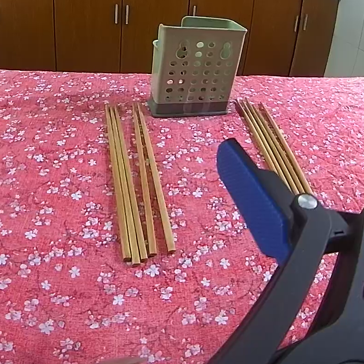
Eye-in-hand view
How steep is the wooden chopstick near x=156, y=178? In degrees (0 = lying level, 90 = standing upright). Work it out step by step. Ends: lower x=172, y=253; upper x=138, y=103
Axis, upper to lower (right, down, forward): [0.24, 0.71, -0.66]
Up: [0.18, -0.69, -0.70]
Result: 1°.
